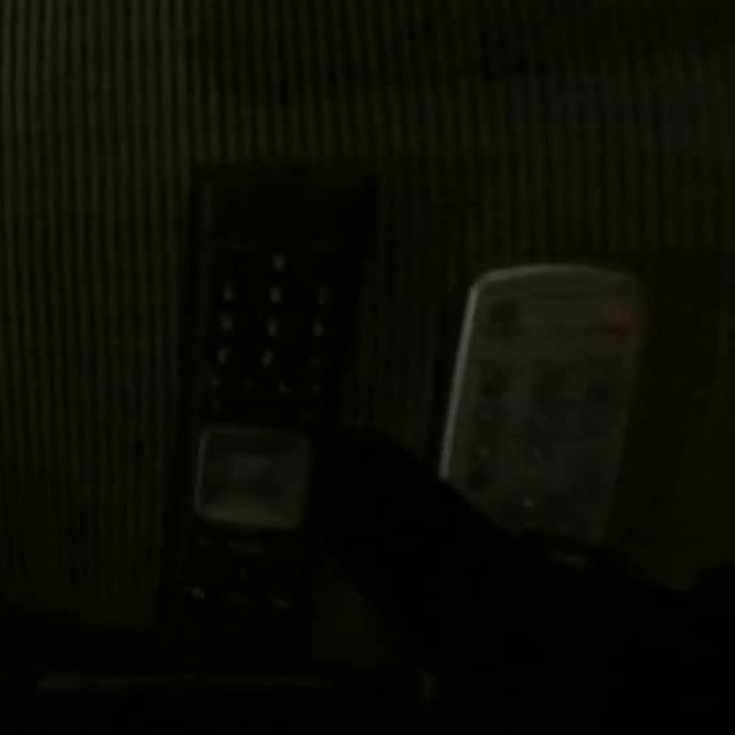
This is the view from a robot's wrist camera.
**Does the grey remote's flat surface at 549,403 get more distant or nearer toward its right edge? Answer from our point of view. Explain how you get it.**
Normal (right, down, forward): x=0.10, y=0.31, z=-0.95
Result: more distant

